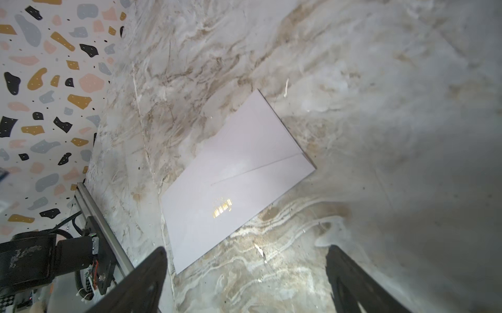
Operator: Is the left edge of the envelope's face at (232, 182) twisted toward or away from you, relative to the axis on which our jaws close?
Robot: away from me
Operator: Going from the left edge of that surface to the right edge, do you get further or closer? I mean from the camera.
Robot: closer
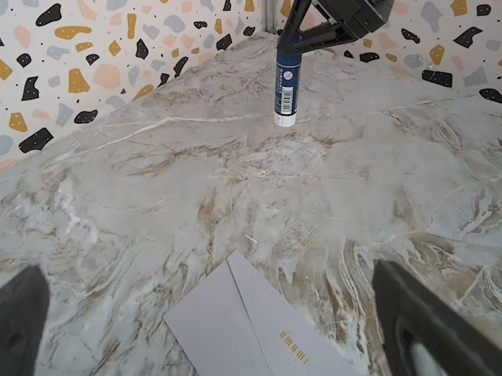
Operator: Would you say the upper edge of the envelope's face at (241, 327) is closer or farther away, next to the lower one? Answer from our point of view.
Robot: farther away
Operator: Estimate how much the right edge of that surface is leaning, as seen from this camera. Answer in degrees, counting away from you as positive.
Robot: -3
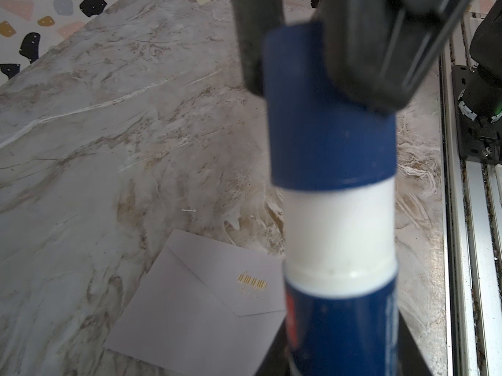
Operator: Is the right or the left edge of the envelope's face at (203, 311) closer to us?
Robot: the right edge
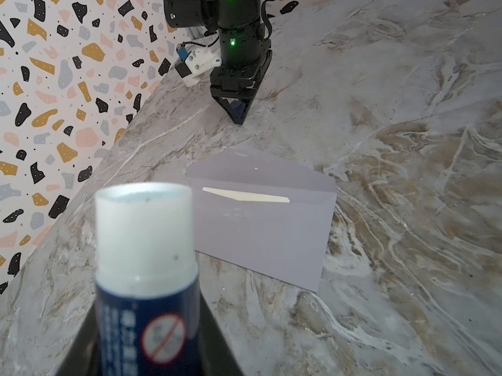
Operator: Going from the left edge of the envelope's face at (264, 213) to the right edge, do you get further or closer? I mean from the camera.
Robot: closer
